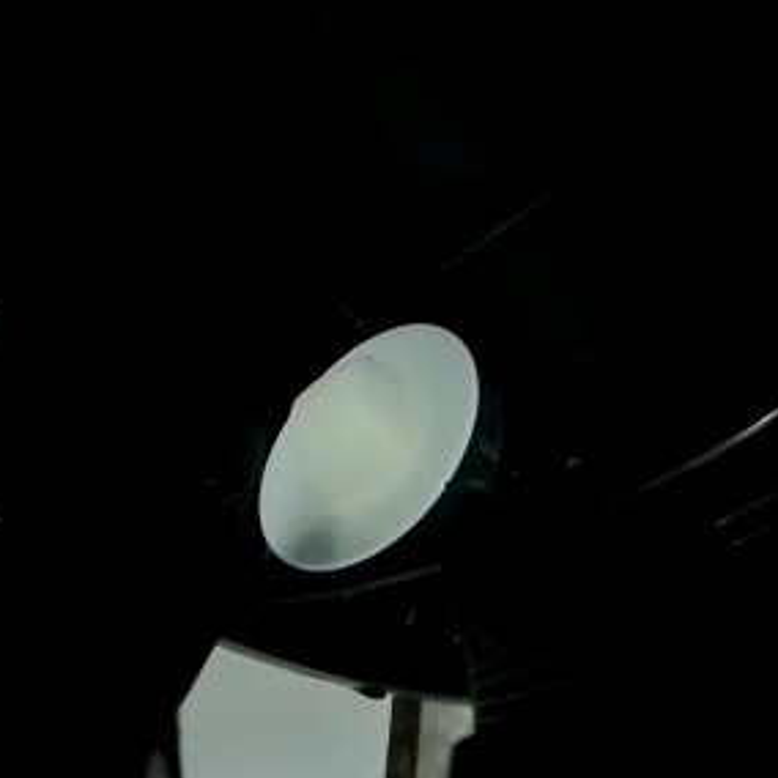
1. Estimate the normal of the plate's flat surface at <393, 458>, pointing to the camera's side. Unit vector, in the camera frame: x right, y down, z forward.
[-0.56, -0.52, -0.65]
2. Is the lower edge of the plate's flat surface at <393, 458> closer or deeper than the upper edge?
Closer.
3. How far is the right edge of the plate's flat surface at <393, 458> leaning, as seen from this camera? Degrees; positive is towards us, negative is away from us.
37
